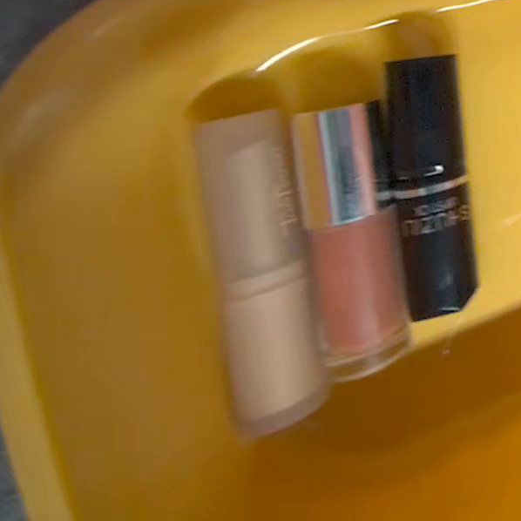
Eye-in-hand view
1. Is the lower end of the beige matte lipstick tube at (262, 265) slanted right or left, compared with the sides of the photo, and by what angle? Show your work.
Ends: lower (285, 427); upper (240, 115)
Result: 8° right
